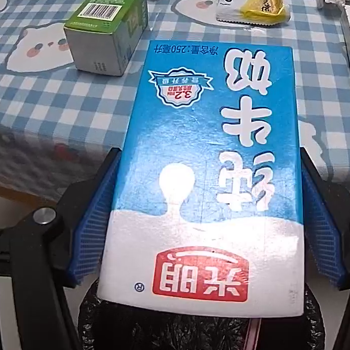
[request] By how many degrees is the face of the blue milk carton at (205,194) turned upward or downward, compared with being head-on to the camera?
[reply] 17 deg upward.
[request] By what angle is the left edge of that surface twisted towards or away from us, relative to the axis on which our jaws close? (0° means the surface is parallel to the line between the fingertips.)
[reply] 1 deg away from us.
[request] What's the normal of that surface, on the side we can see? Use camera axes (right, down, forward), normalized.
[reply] x=-0.11, y=-0.35, z=-0.93
